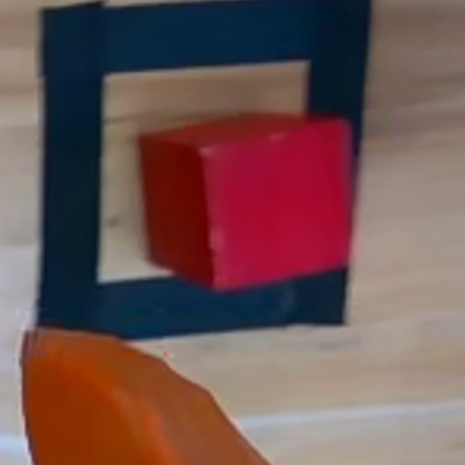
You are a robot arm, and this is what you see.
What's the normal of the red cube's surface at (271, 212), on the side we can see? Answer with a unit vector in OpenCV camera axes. x=0.57, y=0.19, z=-0.80
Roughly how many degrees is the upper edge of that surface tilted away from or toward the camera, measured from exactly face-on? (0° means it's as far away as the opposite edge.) toward by 12°
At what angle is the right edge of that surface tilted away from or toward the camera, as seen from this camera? away by 37°
